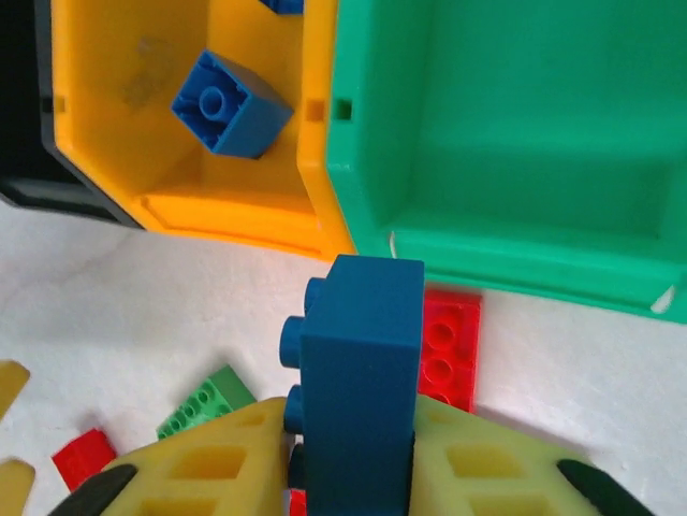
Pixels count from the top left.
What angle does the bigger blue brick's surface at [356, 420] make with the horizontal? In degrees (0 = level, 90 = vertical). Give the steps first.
Normal (right, down, forward): [-0.14, 0.41, -0.90]
Up: [-0.39, 0.17, -0.91]
Result: 20°

